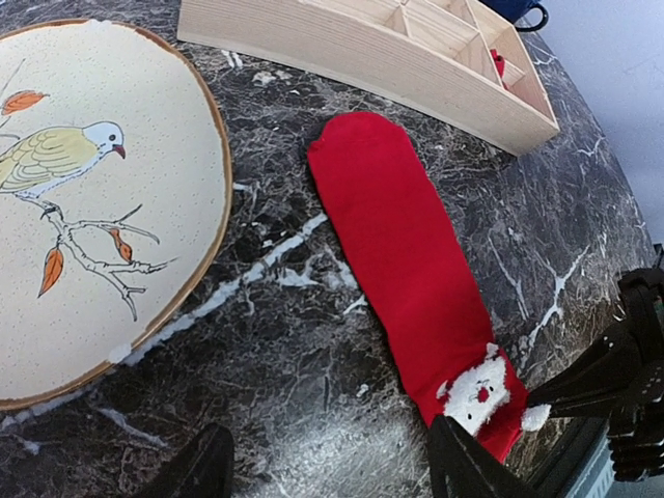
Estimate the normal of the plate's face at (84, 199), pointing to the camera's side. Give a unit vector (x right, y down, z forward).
x=0.38, y=-0.31, z=-0.87
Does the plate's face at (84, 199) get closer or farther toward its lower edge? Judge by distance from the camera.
Closer.
